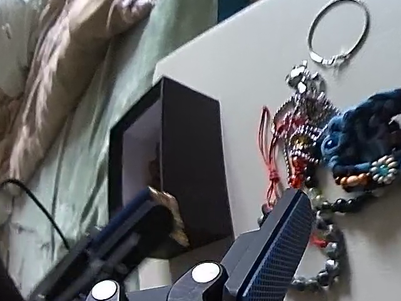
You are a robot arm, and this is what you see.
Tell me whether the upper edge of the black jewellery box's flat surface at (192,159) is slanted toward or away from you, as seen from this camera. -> Away.
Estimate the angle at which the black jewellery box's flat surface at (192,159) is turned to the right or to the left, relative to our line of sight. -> Right by 39 degrees.
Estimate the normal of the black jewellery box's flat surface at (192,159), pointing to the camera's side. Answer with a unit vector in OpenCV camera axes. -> [0.60, -0.36, -0.71]
